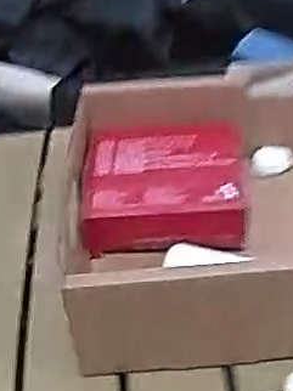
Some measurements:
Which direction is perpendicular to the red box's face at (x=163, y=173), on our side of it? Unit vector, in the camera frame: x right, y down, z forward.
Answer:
[-0.07, -0.81, -0.58]
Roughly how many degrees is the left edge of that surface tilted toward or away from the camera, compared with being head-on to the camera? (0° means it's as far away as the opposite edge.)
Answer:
away by 6 degrees
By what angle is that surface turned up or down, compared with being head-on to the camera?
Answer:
up by 56 degrees
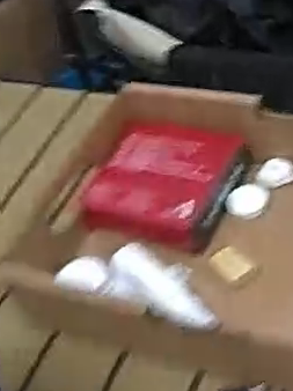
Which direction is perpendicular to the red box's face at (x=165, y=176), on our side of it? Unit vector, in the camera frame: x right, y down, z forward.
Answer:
[-0.22, -0.69, -0.69]
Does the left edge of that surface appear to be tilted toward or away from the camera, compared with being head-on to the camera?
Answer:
away
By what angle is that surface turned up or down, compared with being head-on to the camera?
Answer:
up by 46 degrees
